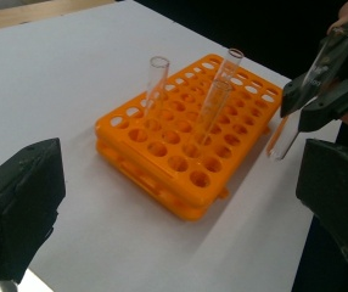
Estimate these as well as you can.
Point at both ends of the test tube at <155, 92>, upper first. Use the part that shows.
<161, 56> and <149, 127>
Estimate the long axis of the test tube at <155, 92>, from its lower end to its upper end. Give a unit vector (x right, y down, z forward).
[0.18, -0.57, -0.80]
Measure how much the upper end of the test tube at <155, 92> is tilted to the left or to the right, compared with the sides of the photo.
Right by 10 degrees
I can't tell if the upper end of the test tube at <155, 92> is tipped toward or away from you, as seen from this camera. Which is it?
Toward
